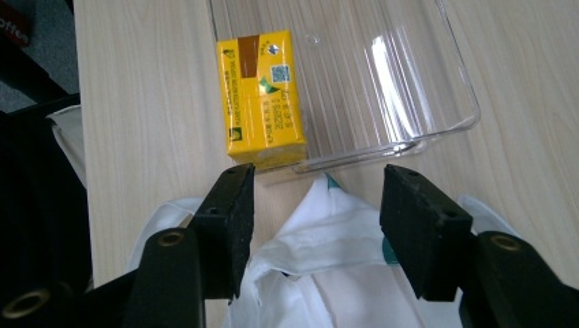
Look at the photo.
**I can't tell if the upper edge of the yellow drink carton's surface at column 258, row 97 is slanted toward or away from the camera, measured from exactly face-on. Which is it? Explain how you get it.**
Normal (right, down, forward): [-0.06, -0.17, -0.98]
Result: Away.

